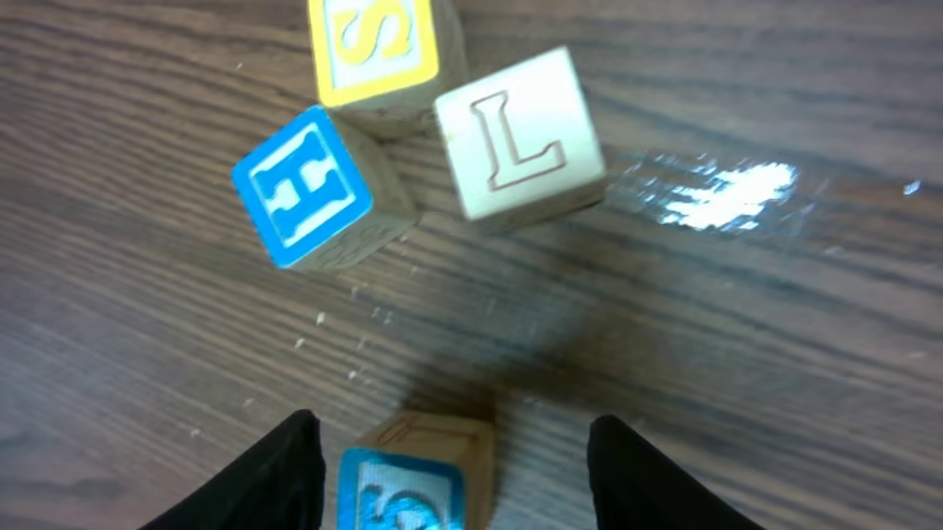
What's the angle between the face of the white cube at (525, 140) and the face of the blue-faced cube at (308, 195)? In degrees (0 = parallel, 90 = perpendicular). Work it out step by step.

Normal (right, down, forward): x=-0.25, y=-0.03, z=-0.97
Other normal: x=-0.26, y=-0.02, z=-0.97
Result: 1 deg

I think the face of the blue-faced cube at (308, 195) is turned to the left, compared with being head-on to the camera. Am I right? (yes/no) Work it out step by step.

Normal (right, down, forward): x=-0.26, y=-0.02, z=-0.97
Result: Yes

